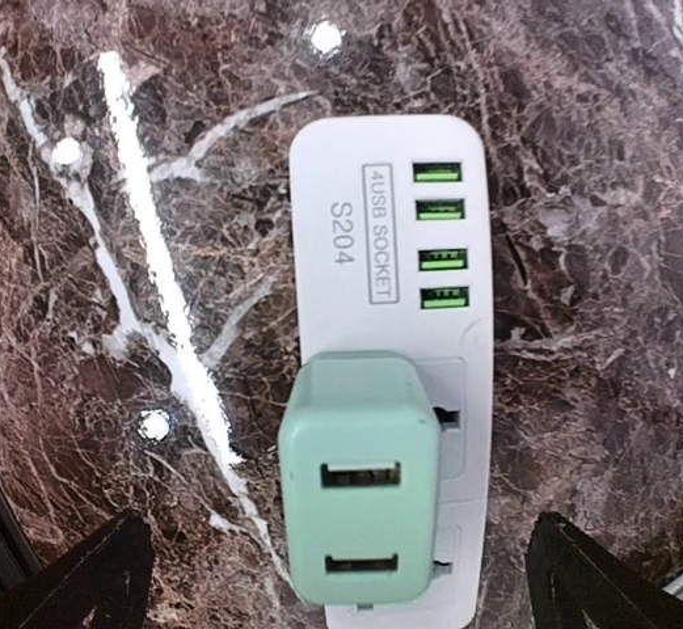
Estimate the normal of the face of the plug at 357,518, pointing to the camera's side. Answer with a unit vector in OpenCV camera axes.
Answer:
x=-0.03, y=0.12, z=-0.99
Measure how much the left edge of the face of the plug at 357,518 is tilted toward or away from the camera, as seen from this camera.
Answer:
0 deg
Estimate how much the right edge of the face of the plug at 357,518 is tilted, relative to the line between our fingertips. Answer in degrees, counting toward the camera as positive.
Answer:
1
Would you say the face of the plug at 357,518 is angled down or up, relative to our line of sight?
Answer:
down
